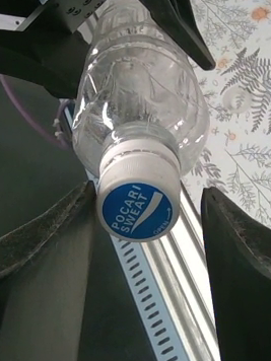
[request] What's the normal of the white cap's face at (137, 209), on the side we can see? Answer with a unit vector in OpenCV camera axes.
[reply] (-0.08, 0.53, -0.84)
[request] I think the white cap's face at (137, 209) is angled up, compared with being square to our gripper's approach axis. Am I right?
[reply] yes
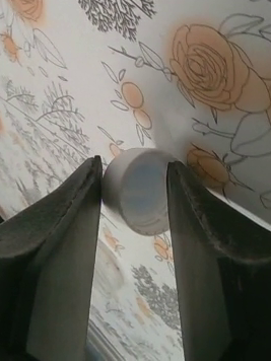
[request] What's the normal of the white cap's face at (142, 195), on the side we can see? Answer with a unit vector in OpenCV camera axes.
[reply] (0.49, 0.25, -0.84)
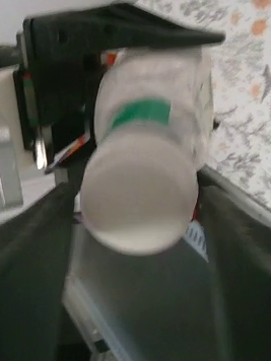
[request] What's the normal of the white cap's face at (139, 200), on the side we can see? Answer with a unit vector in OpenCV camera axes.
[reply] (-0.15, 0.36, -0.92)
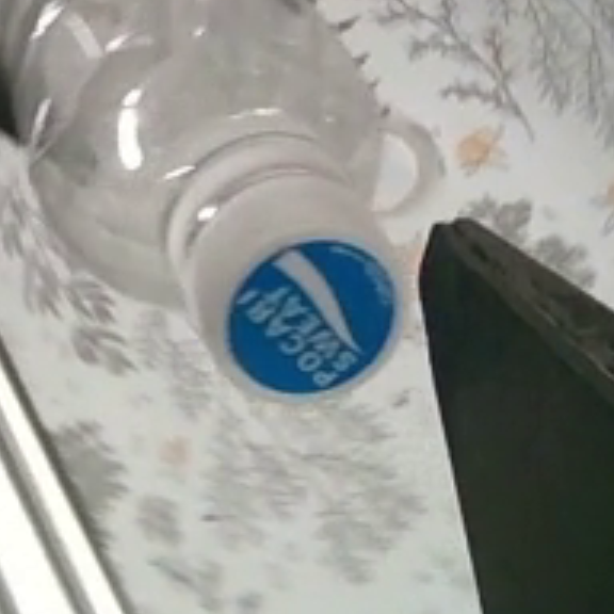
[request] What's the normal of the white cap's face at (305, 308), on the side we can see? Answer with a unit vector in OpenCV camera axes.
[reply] (0.25, 0.49, -0.83)
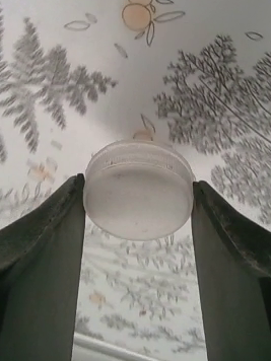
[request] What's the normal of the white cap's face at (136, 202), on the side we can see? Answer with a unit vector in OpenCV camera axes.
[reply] (0.00, 0.62, -0.78)
